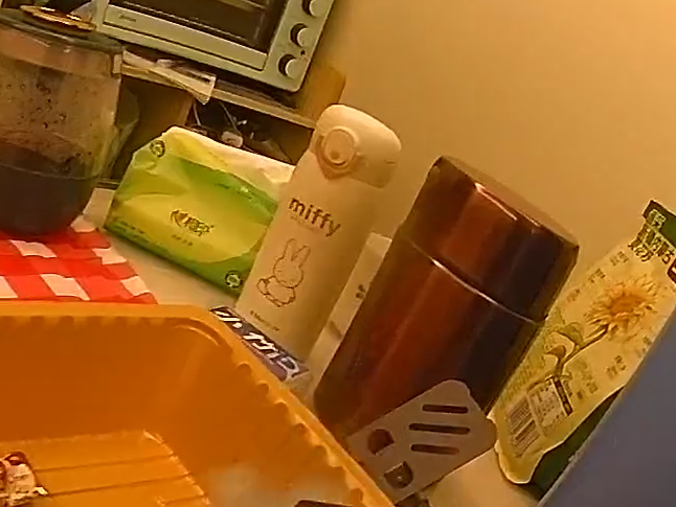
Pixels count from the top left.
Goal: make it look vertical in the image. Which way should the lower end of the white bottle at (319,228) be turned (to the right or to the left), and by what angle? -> turn it 20 degrees to the right
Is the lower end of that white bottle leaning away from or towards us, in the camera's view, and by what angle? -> 14 degrees away from us
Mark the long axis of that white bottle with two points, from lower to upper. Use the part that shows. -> (274,345) and (361,111)
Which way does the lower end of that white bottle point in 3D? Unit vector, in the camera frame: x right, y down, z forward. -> [-0.38, 0.89, 0.26]
